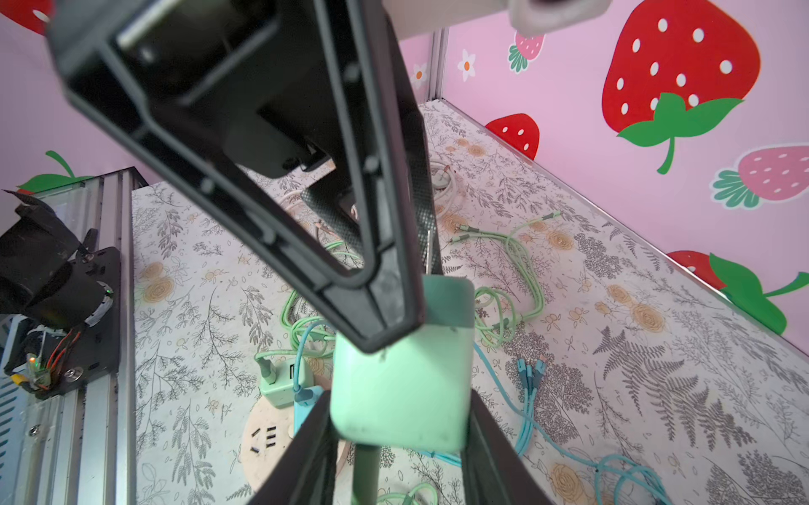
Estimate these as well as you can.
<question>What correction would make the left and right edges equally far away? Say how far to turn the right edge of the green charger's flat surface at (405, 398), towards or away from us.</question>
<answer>Turn it 1° away from us.</answer>
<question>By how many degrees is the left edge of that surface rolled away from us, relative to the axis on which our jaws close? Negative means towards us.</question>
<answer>3</answer>
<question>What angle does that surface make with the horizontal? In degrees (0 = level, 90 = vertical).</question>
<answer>35°.</answer>
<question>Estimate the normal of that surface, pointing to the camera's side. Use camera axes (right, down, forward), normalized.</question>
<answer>[-0.02, -0.07, -1.00]</answer>
